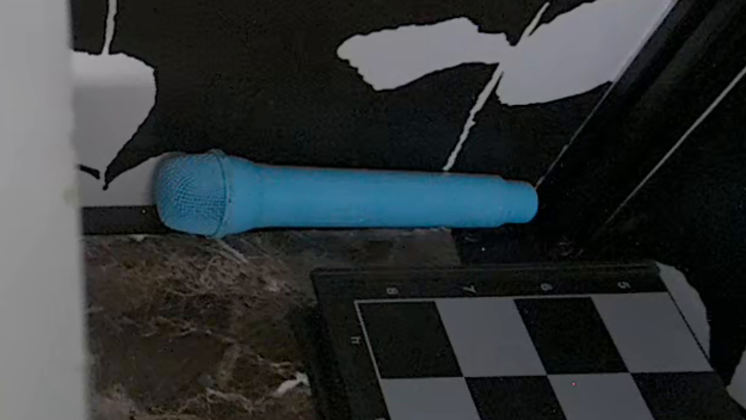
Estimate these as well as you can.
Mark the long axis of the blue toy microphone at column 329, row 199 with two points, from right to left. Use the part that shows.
column 536, row 203 and column 154, row 195

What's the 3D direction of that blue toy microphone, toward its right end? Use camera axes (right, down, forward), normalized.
[0.85, 0.00, 0.53]

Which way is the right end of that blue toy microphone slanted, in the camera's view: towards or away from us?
away

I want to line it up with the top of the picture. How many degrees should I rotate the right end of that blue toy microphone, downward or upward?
turn it up by 1 degree

